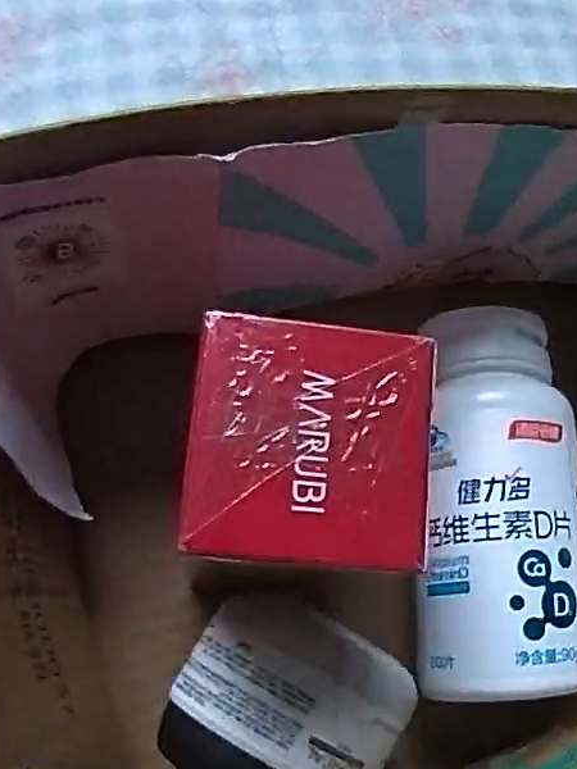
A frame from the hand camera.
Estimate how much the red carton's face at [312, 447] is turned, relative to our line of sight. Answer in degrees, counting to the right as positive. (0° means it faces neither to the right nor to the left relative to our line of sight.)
9
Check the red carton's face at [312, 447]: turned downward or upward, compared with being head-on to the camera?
up
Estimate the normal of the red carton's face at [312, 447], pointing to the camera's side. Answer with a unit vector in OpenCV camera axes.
x=0.12, y=-0.30, z=-0.94
